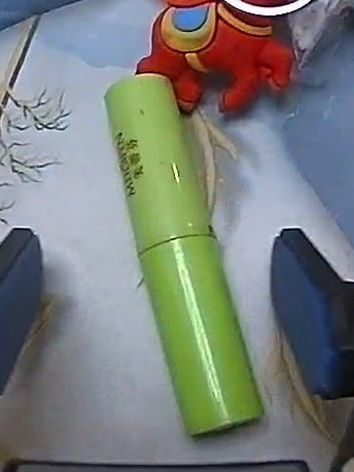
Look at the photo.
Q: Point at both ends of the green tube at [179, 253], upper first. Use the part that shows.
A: [135, 75] and [224, 430]
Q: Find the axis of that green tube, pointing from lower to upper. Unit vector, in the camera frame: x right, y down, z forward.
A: (-0.24, -0.94, 0.23)
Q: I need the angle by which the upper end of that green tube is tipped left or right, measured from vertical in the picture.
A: Left by 14 degrees
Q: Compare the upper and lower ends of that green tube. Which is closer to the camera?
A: Lower
